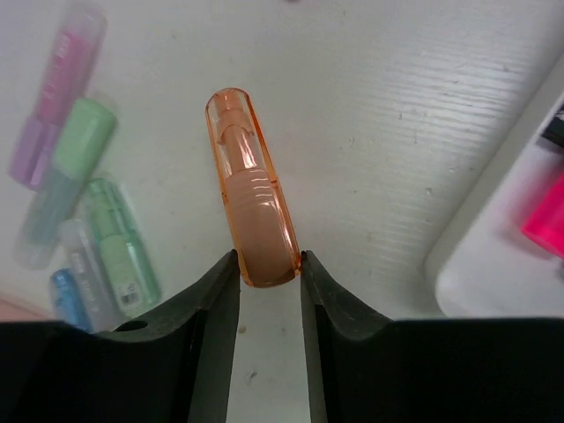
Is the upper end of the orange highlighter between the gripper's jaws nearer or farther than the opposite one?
Farther.
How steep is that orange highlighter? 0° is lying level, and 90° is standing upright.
9°.
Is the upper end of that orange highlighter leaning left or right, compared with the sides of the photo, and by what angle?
Left by 15°.
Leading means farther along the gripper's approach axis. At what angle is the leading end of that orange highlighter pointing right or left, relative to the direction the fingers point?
Left by 17°.
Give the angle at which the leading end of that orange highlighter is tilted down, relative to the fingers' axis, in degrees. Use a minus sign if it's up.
-30
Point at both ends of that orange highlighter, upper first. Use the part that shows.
(223, 89) and (274, 286)
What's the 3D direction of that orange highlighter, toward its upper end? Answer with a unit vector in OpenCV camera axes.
x=-0.26, y=-0.95, z=0.17
